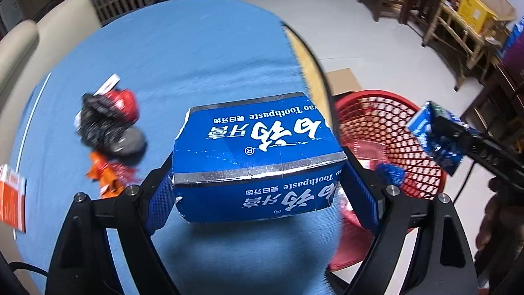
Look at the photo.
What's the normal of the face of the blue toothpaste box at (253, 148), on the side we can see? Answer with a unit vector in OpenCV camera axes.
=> x=-0.02, y=-0.61, z=-0.79
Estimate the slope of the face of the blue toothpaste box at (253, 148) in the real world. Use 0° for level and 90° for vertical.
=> 12 degrees
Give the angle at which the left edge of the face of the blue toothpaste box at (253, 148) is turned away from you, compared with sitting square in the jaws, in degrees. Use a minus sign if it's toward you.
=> 2
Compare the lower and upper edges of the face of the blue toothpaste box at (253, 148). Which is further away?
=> The upper edge
